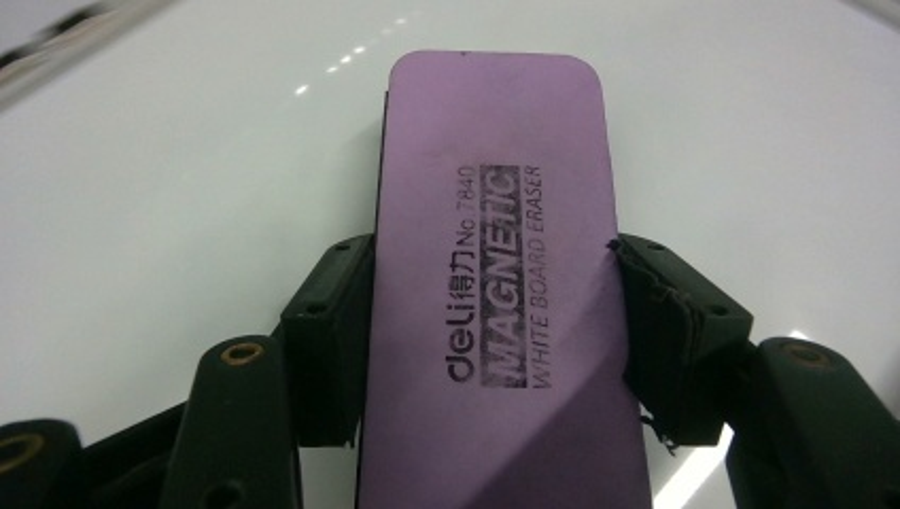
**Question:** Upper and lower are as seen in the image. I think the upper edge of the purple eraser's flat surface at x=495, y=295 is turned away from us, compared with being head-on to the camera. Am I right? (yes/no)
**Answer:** yes

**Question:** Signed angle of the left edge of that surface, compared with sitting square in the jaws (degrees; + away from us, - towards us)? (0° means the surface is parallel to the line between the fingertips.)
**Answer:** -2

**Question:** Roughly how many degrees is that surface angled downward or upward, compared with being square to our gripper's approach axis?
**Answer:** upward by 37 deg

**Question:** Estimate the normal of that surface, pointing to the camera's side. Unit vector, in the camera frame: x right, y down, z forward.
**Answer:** x=0.03, y=-0.34, z=-0.94

